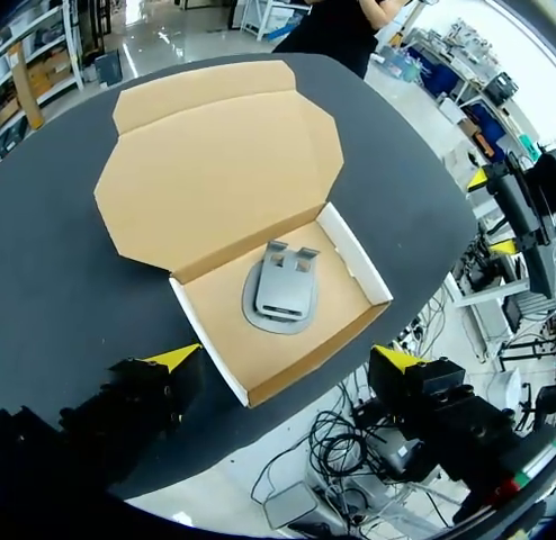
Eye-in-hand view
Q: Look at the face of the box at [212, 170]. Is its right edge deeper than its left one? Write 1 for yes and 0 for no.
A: 1
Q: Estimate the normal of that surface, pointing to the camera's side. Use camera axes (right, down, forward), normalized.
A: x=0.49, y=0.31, z=-0.82
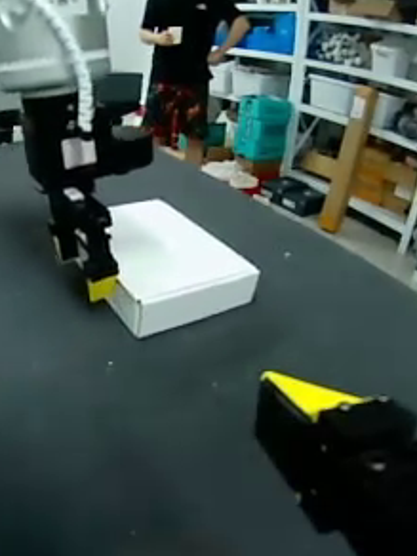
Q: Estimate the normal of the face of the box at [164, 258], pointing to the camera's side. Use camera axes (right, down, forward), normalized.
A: x=0.14, y=-0.83, z=-0.54
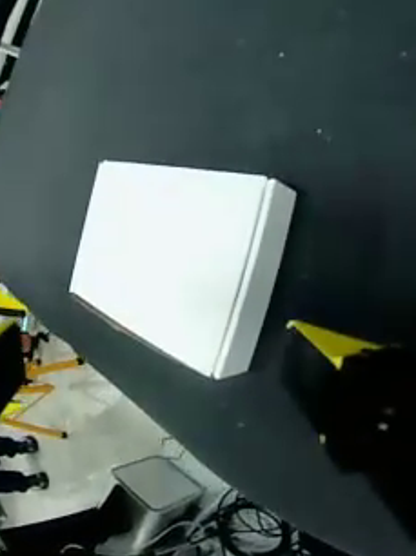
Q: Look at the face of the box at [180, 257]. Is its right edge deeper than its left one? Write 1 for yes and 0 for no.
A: 0
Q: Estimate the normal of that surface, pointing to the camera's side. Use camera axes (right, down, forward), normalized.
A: x=-0.60, y=-0.05, z=-0.80
